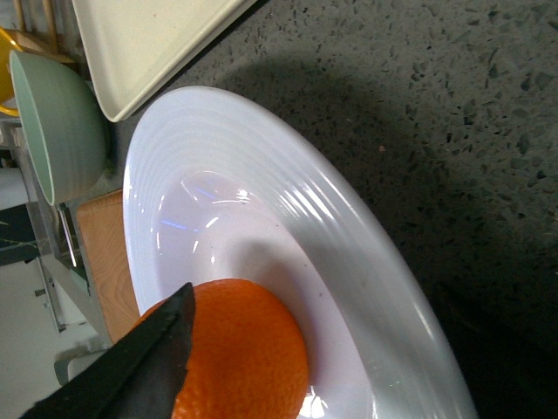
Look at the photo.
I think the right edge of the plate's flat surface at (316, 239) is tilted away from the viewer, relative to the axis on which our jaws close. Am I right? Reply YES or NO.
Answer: NO
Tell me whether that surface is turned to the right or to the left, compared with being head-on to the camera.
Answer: To the left
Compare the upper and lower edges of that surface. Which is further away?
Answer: The lower edge
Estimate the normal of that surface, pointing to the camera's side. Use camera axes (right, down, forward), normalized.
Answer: (-0.76, 0.29, -0.58)
